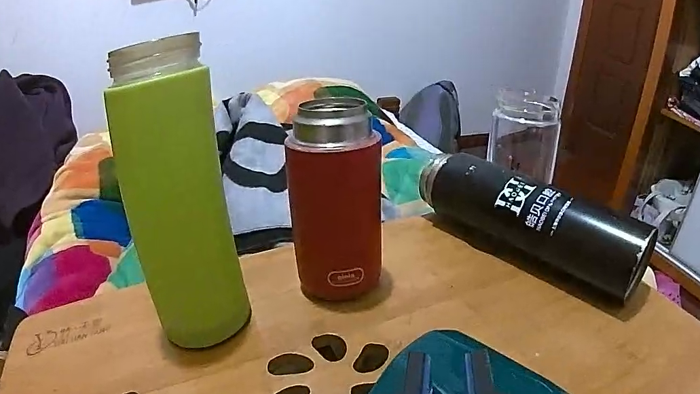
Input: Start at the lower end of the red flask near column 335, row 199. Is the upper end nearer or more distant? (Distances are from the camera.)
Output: Nearer.
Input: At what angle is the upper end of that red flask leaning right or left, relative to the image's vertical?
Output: Left by 5°.
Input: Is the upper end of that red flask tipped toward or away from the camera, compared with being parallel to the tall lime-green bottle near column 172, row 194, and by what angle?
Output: Away from the camera by 2°.
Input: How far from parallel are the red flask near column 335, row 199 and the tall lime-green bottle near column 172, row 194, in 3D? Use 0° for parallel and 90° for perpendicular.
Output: 3°.
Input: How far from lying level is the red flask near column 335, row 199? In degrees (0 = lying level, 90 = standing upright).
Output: 86°.
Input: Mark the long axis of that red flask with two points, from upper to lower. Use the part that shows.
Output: column 328, row 98 and column 346, row 299
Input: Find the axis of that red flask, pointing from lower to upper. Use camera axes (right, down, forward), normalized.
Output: x=-0.08, y=-0.94, z=-0.35
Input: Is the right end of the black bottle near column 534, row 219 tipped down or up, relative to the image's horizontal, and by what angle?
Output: Down by 25°.
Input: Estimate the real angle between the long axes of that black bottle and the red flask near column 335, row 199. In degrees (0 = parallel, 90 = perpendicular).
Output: 84°.
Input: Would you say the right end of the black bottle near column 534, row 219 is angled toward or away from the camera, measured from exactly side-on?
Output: Toward the camera.
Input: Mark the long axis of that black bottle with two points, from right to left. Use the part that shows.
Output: column 644, row 272 and column 422, row 169
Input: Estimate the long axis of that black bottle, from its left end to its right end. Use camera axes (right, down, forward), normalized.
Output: x=0.60, y=0.33, z=-0.73
